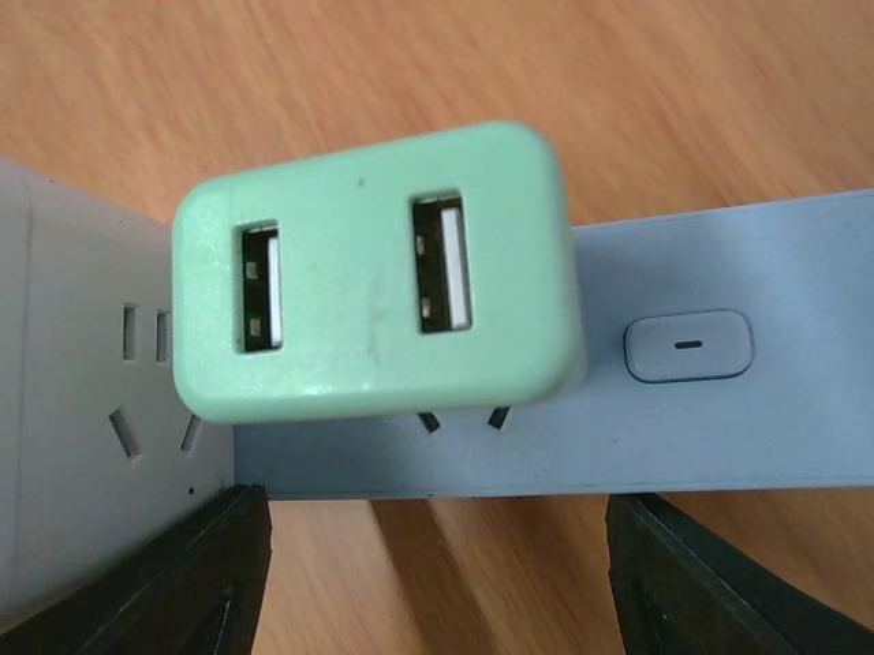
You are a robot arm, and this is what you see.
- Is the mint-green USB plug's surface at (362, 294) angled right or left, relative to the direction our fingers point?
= left
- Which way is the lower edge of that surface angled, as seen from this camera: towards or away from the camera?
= towards the camera
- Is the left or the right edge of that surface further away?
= the left edge
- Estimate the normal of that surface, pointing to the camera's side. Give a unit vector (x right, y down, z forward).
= (-0.23, -0.11, -0.97)
